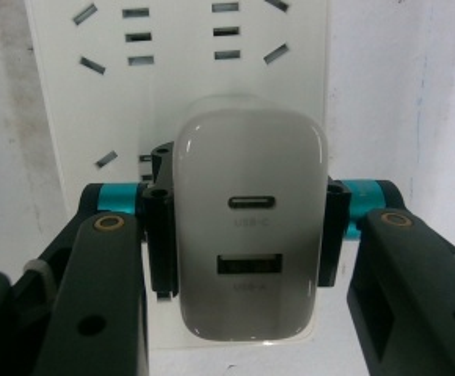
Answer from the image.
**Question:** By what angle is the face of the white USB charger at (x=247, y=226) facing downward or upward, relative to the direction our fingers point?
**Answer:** 1 degree up

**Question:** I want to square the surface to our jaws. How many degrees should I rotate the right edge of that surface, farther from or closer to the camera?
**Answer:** turn it 1 degree farther from the camera

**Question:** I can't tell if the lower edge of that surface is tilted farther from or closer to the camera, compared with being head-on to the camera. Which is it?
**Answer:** farther

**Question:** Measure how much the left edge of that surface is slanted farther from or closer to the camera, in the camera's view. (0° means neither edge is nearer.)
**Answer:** 7 degrees closer

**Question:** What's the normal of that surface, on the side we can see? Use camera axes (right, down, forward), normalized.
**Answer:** [0.05, 0.30, -0.95]

